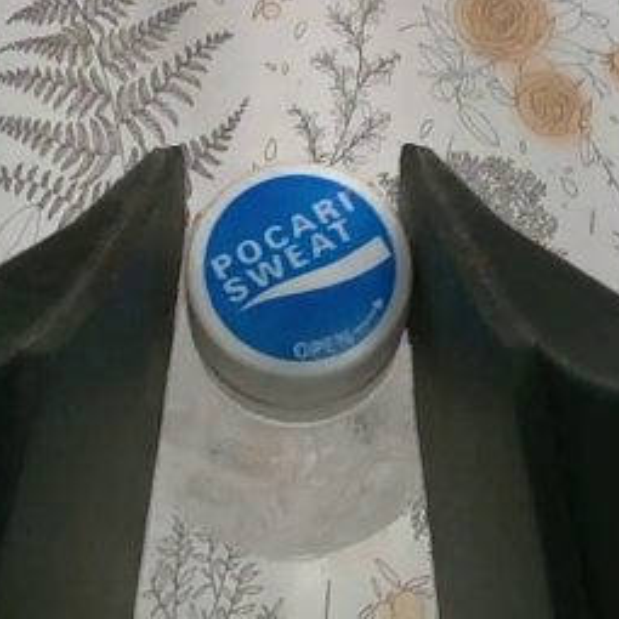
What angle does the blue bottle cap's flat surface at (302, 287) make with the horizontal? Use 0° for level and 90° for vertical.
8°
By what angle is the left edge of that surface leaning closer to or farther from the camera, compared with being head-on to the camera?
0°
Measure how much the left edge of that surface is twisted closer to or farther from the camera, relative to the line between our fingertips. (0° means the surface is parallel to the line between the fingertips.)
0°
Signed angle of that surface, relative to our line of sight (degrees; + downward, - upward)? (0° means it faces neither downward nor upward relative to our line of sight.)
-19
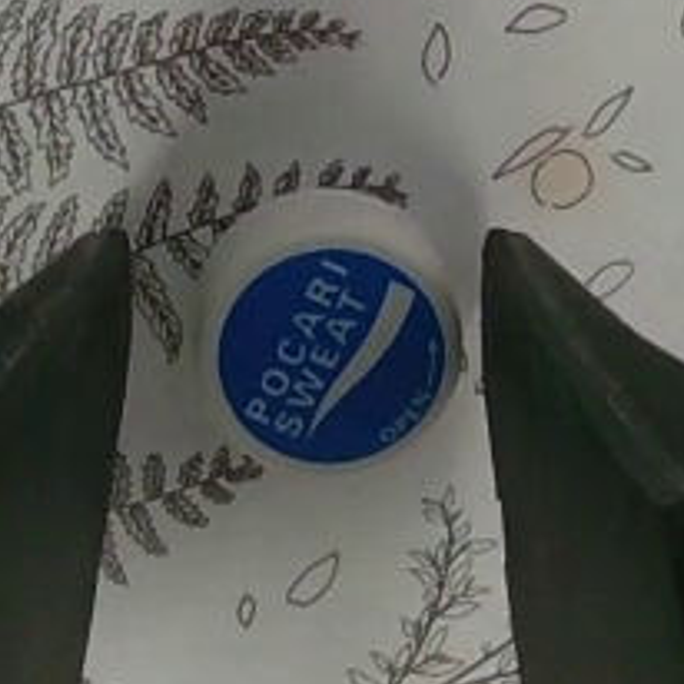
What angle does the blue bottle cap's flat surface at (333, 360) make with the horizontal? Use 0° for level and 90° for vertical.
1°
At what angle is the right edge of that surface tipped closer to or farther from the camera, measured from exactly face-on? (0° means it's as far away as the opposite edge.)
farther from the camera by 4°
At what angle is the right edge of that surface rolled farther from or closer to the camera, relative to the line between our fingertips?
farther from the camera by 3°
